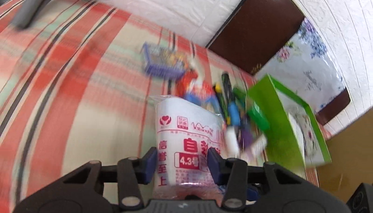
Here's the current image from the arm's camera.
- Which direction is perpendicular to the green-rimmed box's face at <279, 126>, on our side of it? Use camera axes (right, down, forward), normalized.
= x=-0.87, y=-0.21, z=-0.44
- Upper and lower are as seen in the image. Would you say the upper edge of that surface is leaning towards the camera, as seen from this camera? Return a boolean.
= False
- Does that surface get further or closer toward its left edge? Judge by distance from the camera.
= Further.
